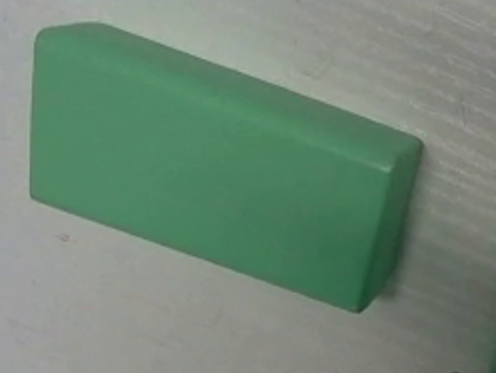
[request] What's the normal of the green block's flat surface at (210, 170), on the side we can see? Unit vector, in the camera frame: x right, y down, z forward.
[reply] x=-0.45, y=0.26, z=-0.85
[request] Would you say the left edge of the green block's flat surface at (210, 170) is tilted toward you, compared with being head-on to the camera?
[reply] No
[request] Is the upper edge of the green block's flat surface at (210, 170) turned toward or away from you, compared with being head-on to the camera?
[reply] Toward me
